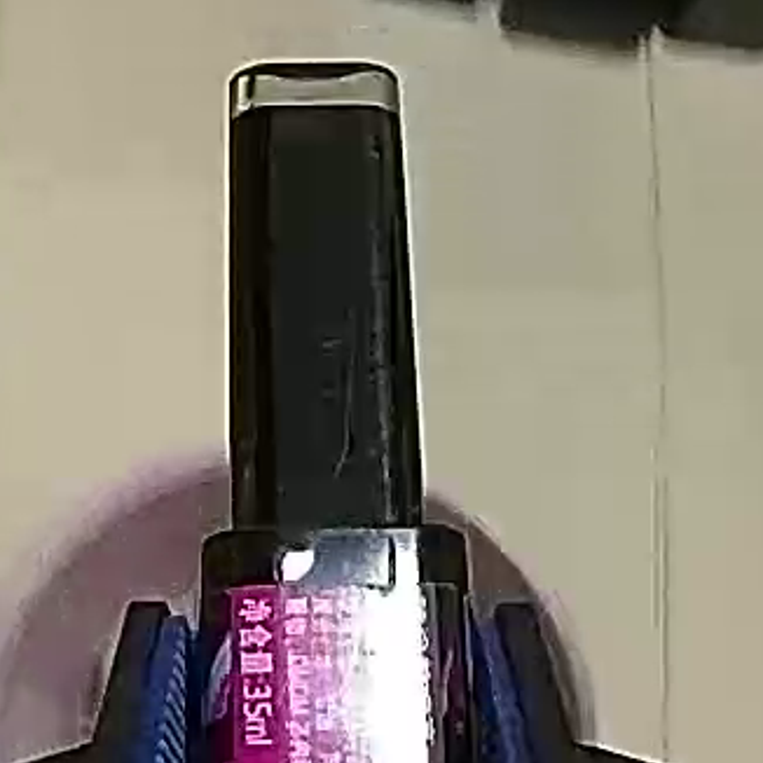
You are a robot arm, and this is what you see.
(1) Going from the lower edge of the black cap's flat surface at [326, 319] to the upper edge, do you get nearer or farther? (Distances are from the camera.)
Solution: farther
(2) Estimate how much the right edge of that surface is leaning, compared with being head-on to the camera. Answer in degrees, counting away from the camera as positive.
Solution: 2
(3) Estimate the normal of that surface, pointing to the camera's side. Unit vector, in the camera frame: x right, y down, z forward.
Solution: x=0.06, y=-0.44, z=-0.90
